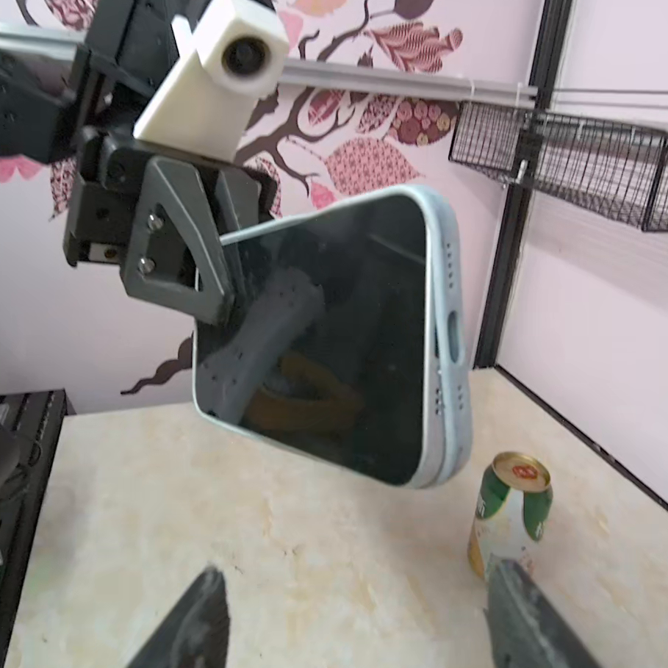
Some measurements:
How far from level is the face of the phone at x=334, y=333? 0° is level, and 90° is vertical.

82 degrees

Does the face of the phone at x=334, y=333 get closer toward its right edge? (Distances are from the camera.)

yep

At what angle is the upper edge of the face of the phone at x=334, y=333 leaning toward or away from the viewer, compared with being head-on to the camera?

4 degrees toward

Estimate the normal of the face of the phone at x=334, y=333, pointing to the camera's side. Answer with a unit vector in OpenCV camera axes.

x=-0.80, y=0.04, z=-0.60

